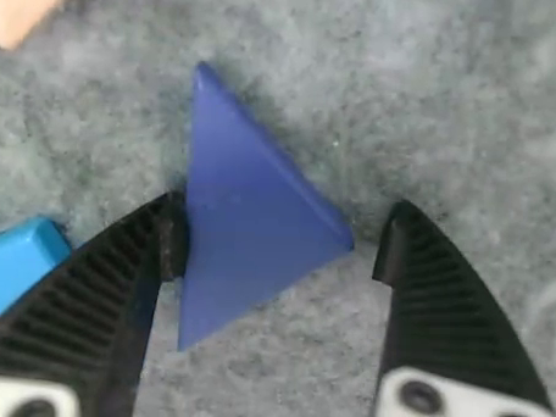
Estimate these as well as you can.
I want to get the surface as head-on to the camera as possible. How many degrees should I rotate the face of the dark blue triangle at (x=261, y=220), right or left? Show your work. Normal (right, down, forward): x=0.22, y=0.50, z=-0.84
Result: turn it left by 13°
